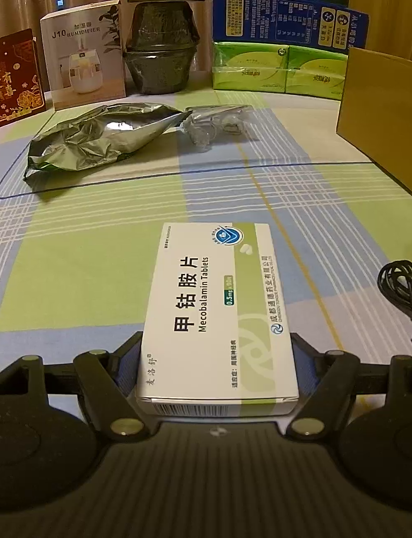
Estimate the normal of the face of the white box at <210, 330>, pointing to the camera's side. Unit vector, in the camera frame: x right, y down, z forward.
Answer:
(-0.02, -0.68, -0.74)
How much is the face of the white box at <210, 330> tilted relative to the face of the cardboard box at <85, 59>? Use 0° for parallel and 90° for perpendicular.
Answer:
88°
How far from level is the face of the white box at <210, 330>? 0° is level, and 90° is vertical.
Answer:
1°
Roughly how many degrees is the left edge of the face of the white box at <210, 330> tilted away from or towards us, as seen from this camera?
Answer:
away by 1°
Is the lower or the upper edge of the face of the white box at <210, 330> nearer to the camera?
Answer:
lower
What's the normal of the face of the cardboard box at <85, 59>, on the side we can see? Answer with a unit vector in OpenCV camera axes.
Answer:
(0.22, 0.73, -0.64)
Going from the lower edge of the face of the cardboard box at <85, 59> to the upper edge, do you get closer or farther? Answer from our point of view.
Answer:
closer
